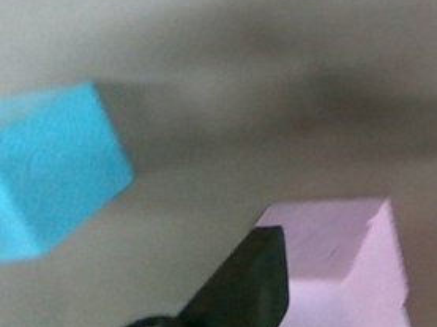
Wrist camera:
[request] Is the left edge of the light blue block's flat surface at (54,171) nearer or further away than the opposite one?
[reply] Nearer.
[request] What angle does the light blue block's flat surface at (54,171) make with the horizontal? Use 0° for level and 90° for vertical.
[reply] 81°.
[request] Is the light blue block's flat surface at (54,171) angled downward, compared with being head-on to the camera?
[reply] No.
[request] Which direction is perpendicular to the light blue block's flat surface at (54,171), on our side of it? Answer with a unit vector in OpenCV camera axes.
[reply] x=0.85, y=-0.19, z=-0.49
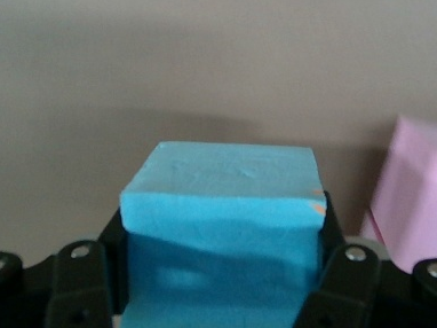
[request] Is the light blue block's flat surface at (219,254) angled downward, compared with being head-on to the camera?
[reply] Yes.
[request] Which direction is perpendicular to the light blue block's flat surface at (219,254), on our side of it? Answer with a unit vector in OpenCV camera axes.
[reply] x=-0.09, y=0.33, z=-0.94
